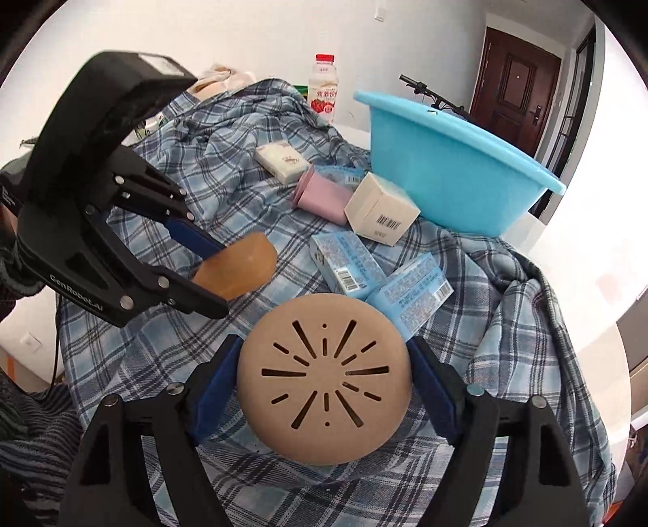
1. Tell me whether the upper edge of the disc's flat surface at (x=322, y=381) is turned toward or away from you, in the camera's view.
away
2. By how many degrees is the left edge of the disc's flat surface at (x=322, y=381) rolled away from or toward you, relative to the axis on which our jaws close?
1° toward
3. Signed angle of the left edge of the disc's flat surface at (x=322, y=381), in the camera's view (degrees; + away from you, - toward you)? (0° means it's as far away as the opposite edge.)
-1
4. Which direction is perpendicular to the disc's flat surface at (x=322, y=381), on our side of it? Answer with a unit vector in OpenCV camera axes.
x=0.02, y=-0.59, z=-0.81
